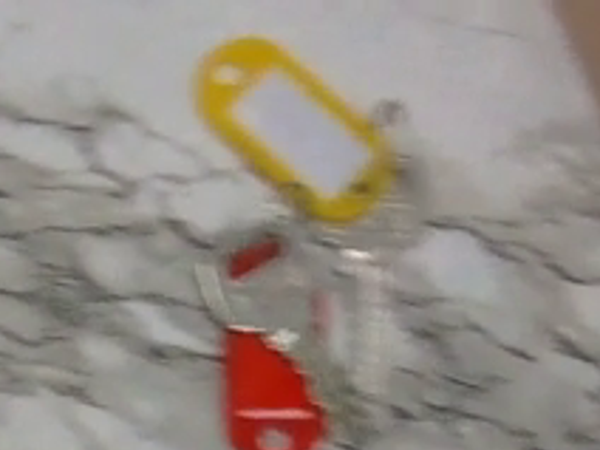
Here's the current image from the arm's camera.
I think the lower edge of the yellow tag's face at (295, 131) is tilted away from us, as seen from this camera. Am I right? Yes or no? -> no
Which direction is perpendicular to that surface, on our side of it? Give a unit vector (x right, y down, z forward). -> x=0.27, y=-0.40, z=-0.88
